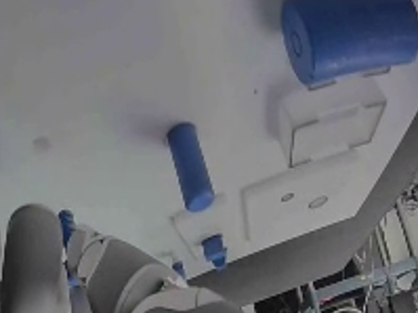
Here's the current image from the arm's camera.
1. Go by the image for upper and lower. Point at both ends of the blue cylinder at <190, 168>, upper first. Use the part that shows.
<178, 124> and <202, 211>
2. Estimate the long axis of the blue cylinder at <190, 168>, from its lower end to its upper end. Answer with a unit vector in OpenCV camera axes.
(-0.29, -0.78, 0.55)
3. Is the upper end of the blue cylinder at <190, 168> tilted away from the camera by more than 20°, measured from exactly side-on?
Yes.
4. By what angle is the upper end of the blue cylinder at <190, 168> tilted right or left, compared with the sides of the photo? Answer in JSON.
{"direction": "left", "degrees": 16}
